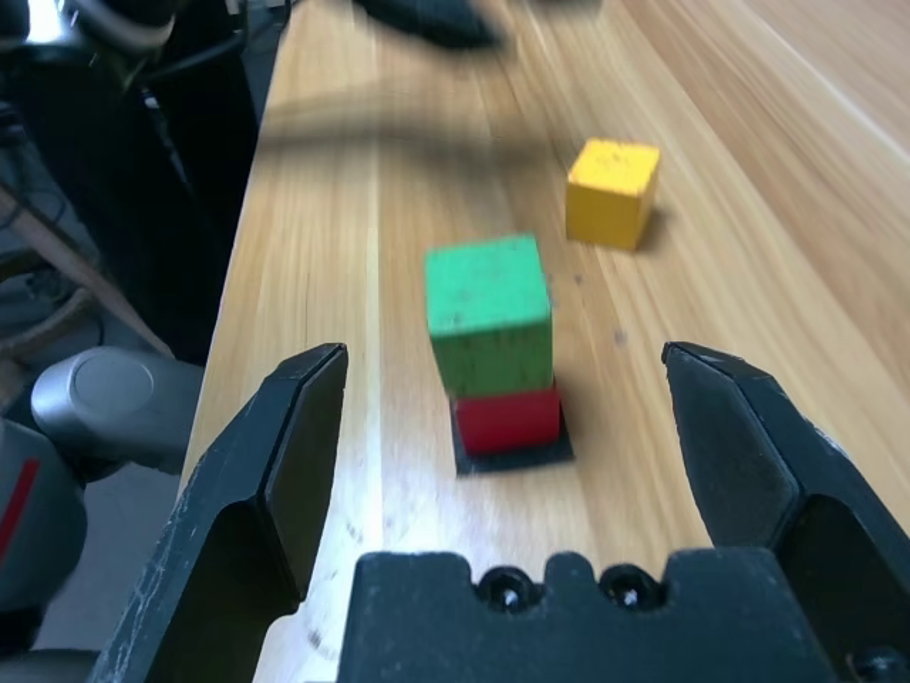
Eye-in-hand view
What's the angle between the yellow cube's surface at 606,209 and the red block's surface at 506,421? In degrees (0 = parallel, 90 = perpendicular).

34 deg

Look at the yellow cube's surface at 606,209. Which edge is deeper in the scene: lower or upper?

lower

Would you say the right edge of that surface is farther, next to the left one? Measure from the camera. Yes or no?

no

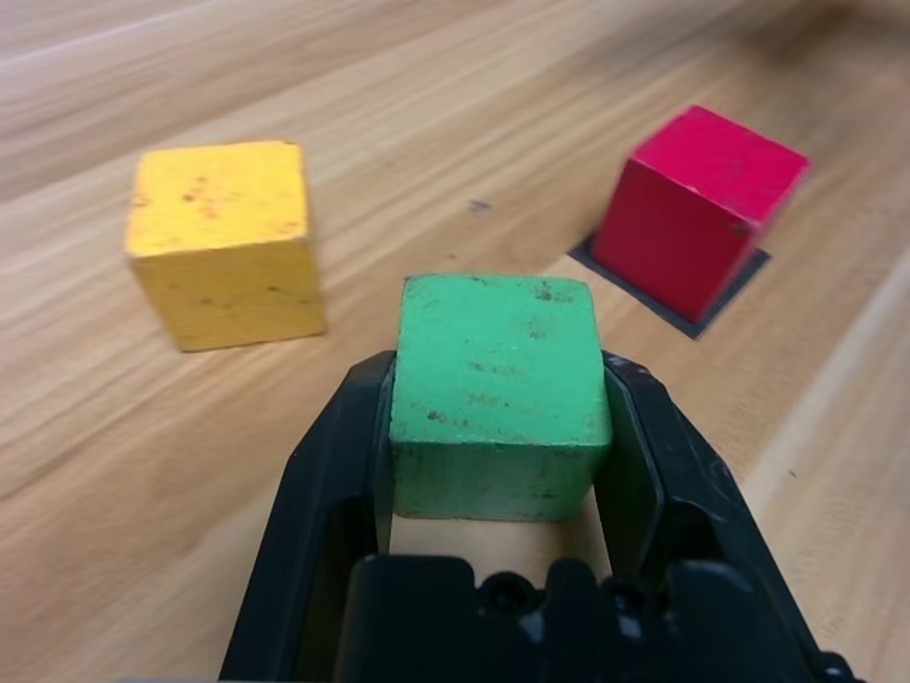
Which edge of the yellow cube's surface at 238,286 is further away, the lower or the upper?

lower

